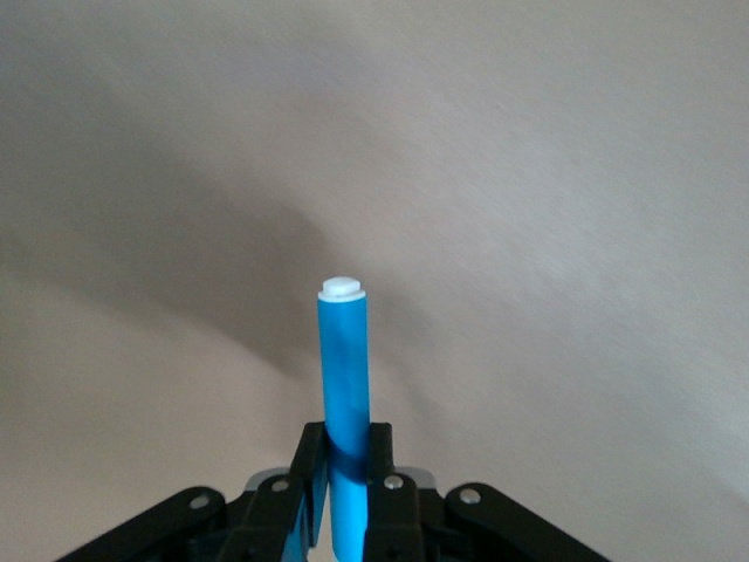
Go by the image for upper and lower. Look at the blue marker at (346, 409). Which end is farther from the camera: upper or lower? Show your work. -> Ends: upper (341, 277); lower (352, 561)
Axis, lower to upper (right, down, forward): x=-0.03, y=-0.98, z=-0.18
Result: the lower end
